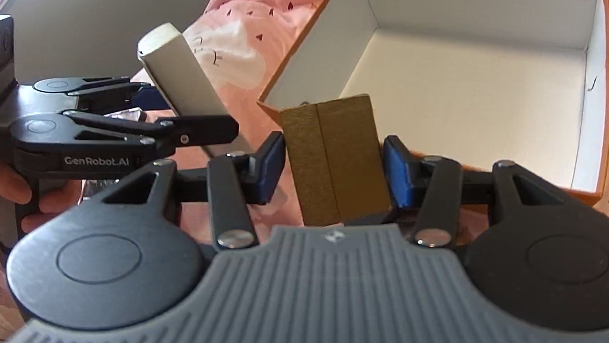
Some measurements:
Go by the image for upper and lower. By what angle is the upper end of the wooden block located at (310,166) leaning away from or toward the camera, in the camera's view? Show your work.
Ends: upper (299,106); lower (323,226)
Axis, lower to upper (right, down, forward): x=-0.18, y=-0.98, z=-0.11
Result: Toward by 6 degrees
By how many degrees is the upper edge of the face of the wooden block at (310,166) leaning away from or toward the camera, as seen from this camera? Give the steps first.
Normal (right, down, forward): x=-0.01, y=0.11, z=-0.99
Result: Toward by 6 degrees
